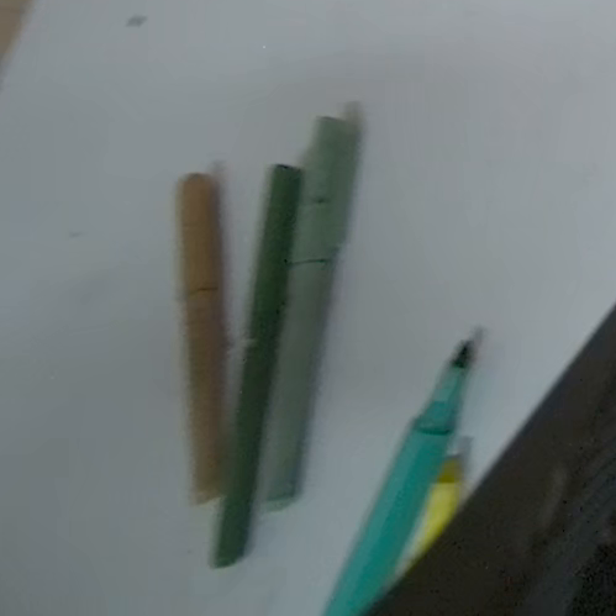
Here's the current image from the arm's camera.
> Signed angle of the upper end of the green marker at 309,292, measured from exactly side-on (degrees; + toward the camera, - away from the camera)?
-5
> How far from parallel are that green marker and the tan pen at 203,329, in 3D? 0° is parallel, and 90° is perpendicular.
27 degrees
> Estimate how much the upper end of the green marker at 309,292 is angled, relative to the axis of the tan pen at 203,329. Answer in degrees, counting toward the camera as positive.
22
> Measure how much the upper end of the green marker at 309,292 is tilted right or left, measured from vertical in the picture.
9 degrees right
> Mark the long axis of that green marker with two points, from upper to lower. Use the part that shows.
340,109 and 274,508
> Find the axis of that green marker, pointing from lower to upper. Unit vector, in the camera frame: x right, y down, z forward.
x=0.04, y=-1.00, z=0.07
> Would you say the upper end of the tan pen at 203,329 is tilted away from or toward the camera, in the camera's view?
away
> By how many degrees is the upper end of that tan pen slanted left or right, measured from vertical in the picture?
2 degrees left
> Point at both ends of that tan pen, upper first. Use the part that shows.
197,173 and 209,500
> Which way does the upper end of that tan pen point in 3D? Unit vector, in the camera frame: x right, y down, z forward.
x=-0.20, y=-0.87, z=0.44
